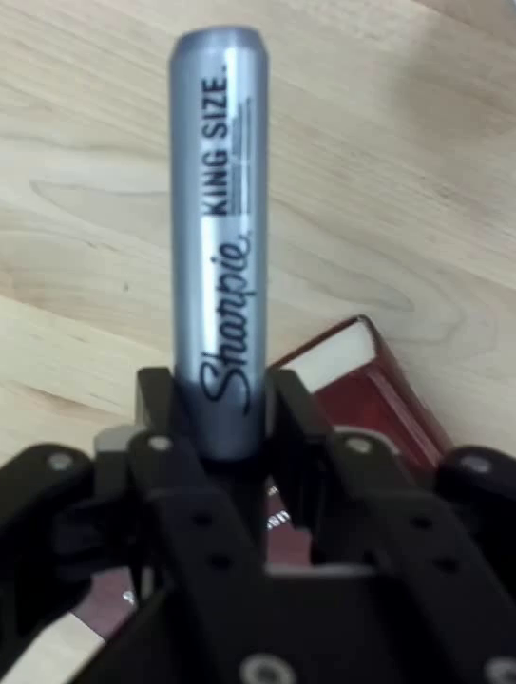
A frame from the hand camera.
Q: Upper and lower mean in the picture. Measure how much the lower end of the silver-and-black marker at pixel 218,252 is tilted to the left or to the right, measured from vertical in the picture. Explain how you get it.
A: Ends: lower 224,460; upper 212,27
Result: to the right by 2 degrees
